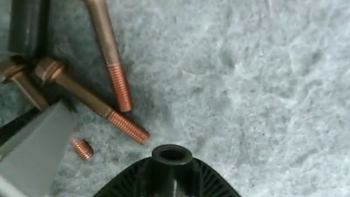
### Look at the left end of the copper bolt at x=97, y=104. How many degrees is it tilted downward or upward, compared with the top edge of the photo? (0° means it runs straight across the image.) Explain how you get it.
Ends: left x=39, y=62; right x=146, y=141
Result: 36 deg up

